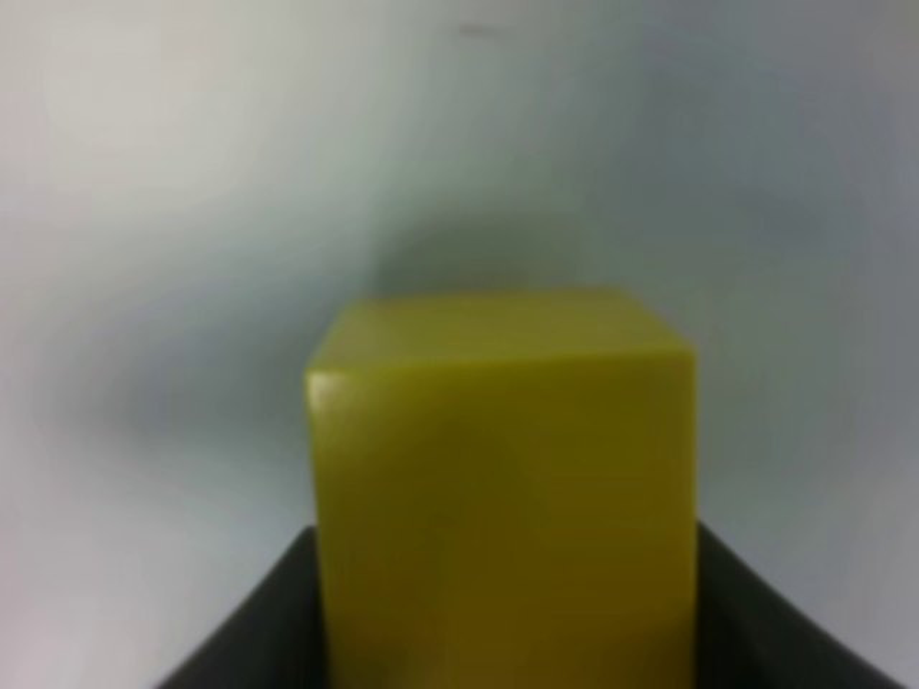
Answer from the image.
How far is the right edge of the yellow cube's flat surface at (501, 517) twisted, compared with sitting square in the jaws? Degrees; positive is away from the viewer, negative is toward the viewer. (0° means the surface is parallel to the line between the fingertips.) 0
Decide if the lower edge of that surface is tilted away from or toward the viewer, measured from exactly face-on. Away from the viewer.
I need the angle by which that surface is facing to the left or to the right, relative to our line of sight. 5 degrees to the right.
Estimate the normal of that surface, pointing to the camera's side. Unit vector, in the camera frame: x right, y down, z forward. [0.03, 0.28, -0.96]
